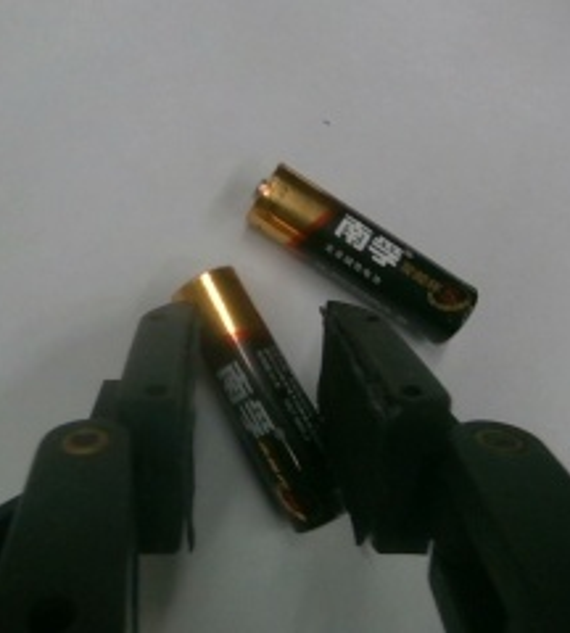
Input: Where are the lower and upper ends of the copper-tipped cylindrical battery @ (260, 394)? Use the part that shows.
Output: (319, 525) and (205, 272)
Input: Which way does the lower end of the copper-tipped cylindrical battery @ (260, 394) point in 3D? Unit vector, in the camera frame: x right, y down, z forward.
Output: x=0.42, y=0.89, z=-0.19
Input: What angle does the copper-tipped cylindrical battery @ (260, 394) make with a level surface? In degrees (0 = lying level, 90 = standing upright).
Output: 2 degrees
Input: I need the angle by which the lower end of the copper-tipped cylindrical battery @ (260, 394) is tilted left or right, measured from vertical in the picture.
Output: right by 24 degrees
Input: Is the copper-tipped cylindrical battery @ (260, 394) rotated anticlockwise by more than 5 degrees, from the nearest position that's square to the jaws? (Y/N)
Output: Y
